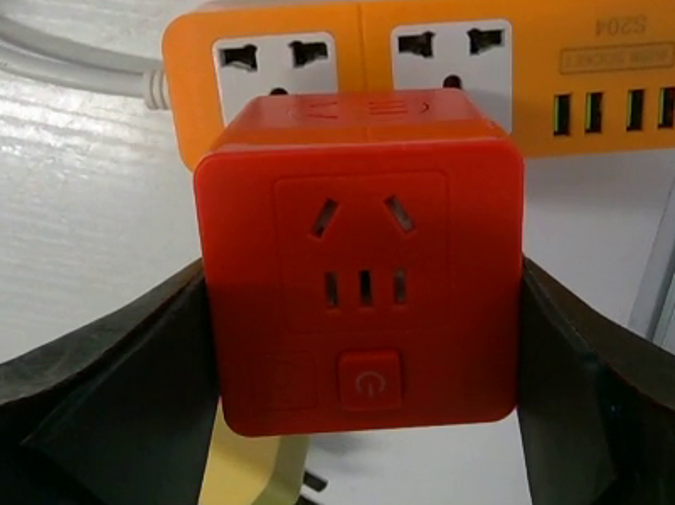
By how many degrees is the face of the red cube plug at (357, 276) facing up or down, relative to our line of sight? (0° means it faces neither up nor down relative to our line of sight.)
Down by 21 degrees

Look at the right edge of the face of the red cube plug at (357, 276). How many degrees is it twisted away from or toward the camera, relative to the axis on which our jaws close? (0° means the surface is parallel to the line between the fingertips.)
Away from the camera by 5 degrees

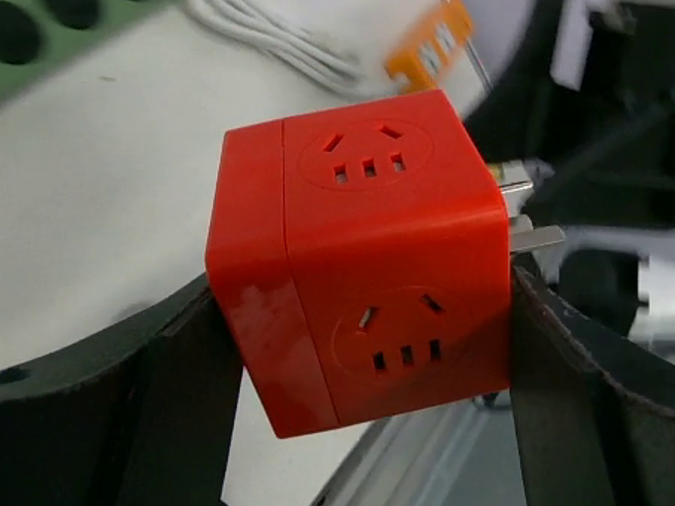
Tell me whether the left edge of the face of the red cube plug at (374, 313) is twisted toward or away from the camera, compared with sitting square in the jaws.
Toward the camera

